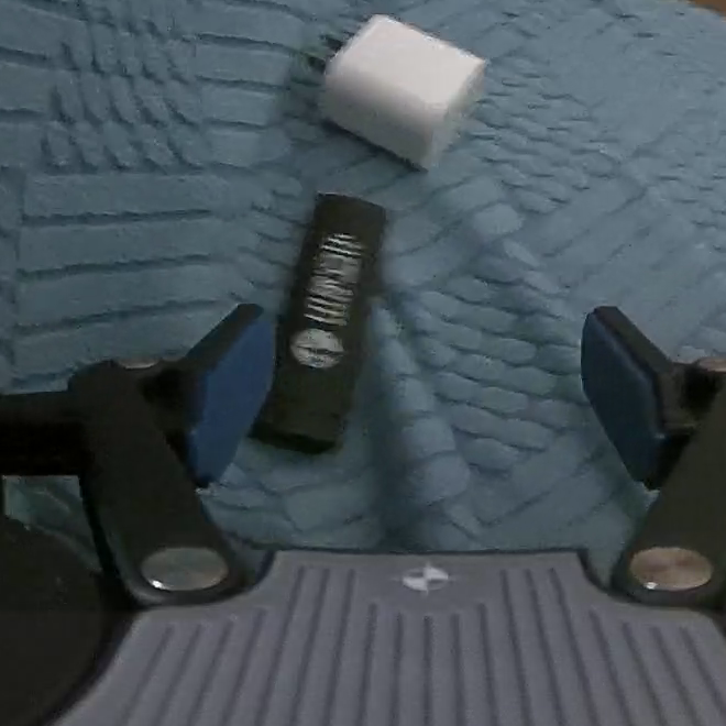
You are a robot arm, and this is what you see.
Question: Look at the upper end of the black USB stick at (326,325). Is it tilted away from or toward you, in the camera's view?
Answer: Away.

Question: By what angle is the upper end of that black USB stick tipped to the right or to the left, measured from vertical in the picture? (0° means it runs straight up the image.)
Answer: Right by 11 deg.

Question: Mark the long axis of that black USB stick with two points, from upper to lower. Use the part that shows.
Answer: (351,196) and (302,452)

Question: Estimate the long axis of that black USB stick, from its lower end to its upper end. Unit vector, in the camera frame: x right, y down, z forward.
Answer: [0.14, -0.87, 0.48]

